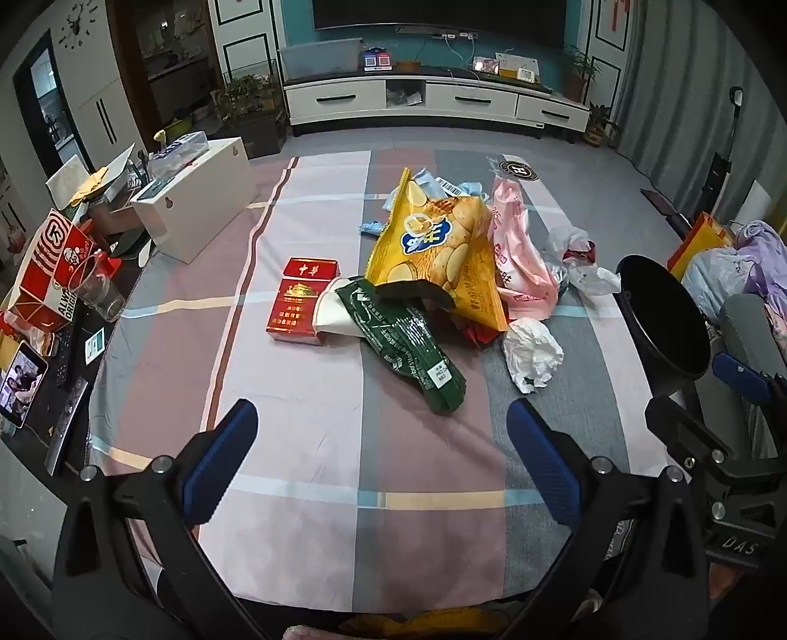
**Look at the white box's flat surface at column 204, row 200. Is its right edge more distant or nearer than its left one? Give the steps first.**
Normal (right, down, forward): [0.92, 0.31, -0.22]
Result: More distant

